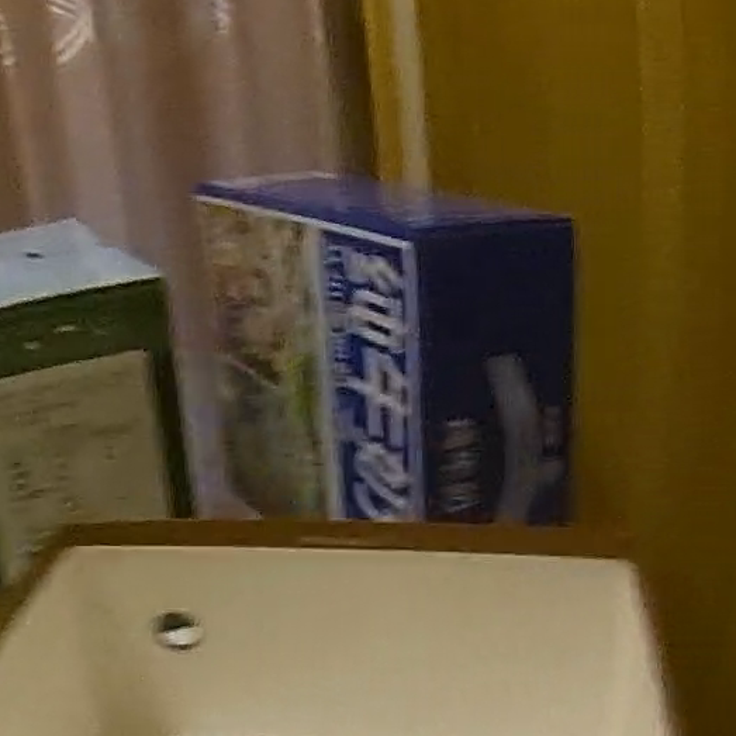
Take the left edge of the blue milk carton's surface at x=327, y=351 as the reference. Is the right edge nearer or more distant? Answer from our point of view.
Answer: nearer
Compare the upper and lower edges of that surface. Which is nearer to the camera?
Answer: the upper edge
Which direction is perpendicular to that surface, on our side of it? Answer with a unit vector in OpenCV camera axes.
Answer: (-0.88, 0.16, -0.45)
